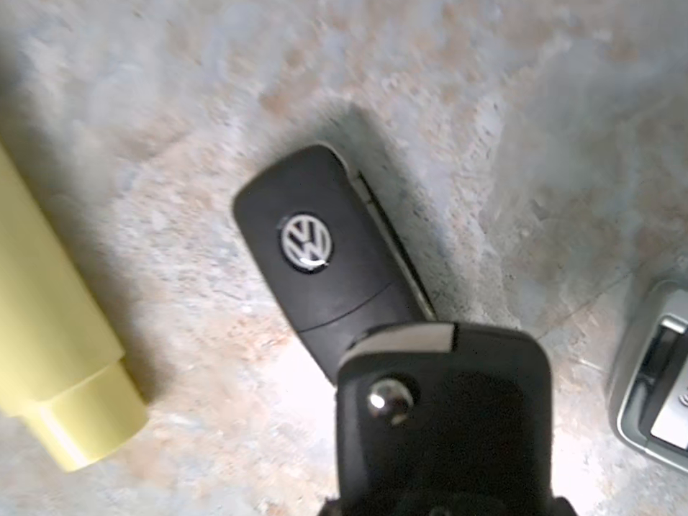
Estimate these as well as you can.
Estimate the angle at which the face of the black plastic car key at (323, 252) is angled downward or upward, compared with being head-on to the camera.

7 degrees down

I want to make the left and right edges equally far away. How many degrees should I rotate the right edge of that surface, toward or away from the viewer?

turn it 23 degrees away from the viewer

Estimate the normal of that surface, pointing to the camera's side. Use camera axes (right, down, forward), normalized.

(-0.35, 0.12, -0.93)

